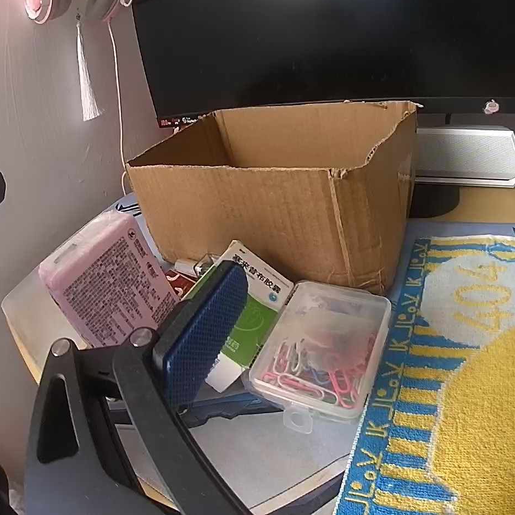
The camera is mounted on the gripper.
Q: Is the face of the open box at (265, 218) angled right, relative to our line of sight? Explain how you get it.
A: Normal (right, down, forward): [-0.47, 0.66, -0.59]
Result: no
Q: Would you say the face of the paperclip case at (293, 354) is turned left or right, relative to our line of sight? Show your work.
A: Normal (right, down, forward): [-0.34, -0.78, -0.52]
Result: left
